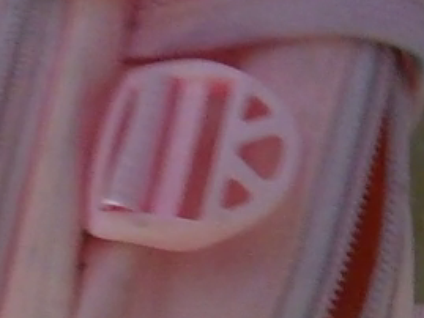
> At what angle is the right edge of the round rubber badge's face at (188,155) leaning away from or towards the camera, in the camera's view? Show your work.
Normal (right, down, forward): x=-0.05, y=-0.28, z=-0.96
Result: 5° towards.
